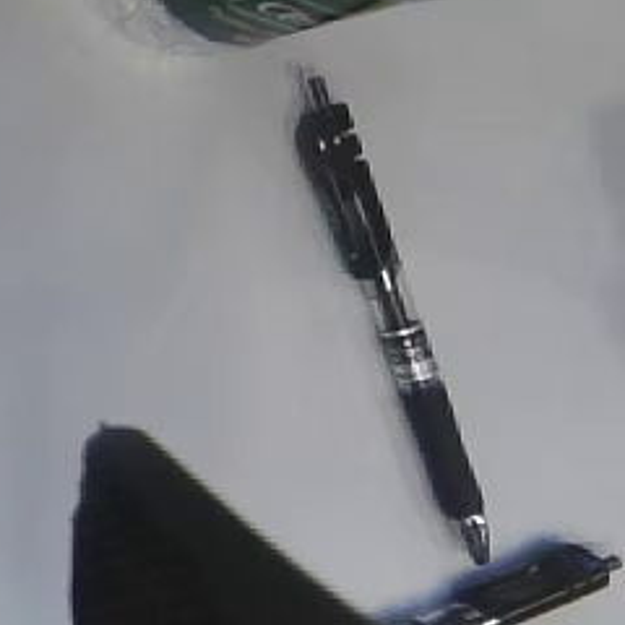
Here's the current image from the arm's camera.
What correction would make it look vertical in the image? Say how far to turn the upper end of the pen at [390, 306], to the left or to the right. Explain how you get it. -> Ends: upper [302, 71]; lower [485, 562]
Result: Turn it right by 20°.
